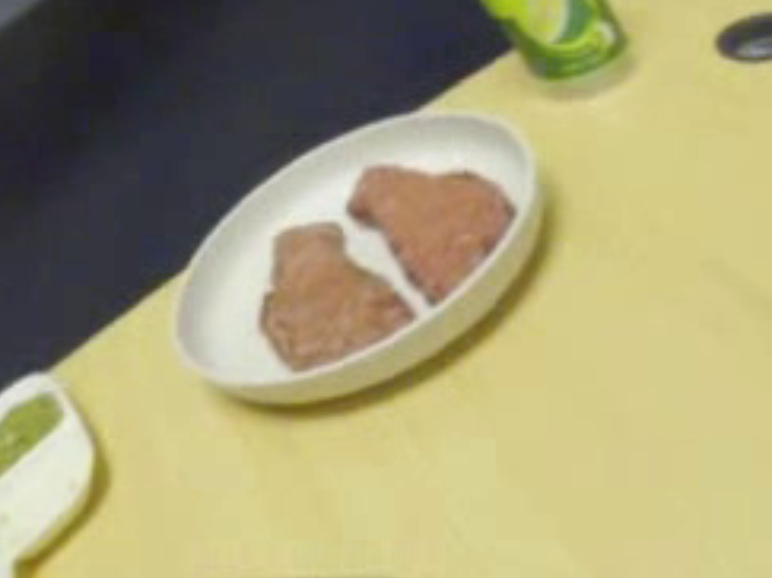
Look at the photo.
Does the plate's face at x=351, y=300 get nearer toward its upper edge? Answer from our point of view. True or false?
False.

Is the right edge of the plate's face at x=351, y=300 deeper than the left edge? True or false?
False.

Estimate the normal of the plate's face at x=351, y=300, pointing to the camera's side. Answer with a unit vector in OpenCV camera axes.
x=-0.52, y=-0.63, z=-0.57

